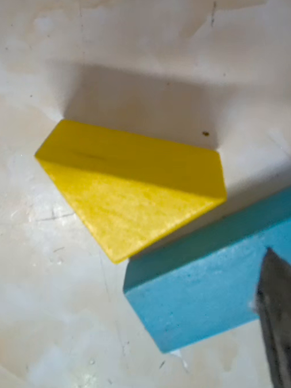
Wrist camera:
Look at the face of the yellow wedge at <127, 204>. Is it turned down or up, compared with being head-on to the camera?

down

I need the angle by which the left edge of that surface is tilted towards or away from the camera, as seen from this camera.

away from the camera by 10°

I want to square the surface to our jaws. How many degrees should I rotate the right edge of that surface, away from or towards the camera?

turn it away from the camera by 8°

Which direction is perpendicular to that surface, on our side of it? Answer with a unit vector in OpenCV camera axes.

x=-0.10, y=0.51, z=-0.85

